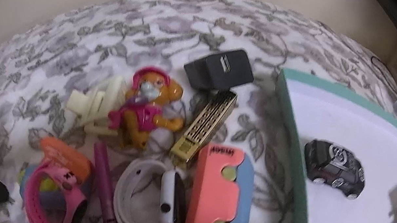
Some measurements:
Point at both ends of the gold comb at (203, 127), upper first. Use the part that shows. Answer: (232, 91) and (173, 164)
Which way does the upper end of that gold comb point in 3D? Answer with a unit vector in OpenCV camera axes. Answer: x=0.54, y=-0.63, z=0.56
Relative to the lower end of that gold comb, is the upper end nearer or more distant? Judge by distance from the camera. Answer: More distant
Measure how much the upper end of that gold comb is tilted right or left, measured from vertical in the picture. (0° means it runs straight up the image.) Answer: 39° right
